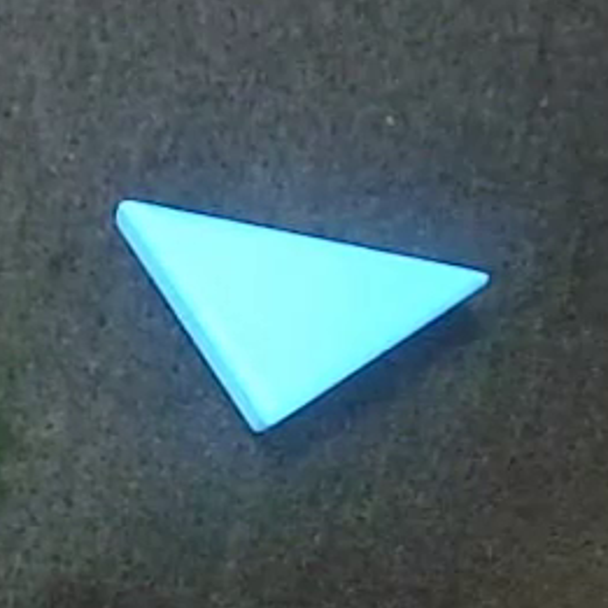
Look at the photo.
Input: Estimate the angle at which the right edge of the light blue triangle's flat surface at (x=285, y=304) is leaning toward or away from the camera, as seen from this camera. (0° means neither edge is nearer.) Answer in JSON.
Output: {"direction": "away", "degrees": 14}
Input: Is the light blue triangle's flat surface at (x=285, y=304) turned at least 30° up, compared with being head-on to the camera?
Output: no
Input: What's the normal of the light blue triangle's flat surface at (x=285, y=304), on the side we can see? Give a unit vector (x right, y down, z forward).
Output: [0.25, -0.23, -0.94]
